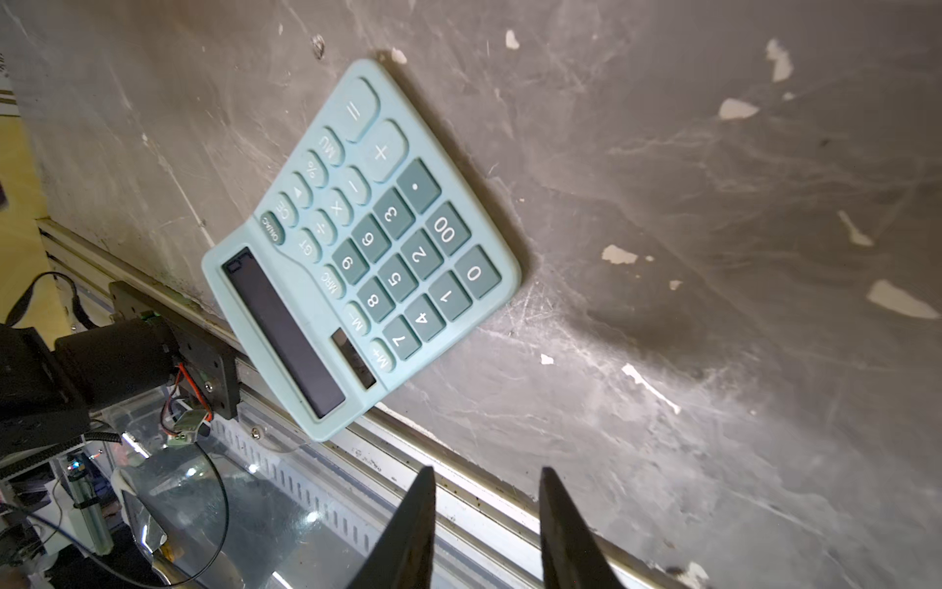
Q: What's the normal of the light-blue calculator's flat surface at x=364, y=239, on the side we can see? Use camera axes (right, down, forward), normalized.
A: [-0.37, 0.16, -0.92]
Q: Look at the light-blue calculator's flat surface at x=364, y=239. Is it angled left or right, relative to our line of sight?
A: left
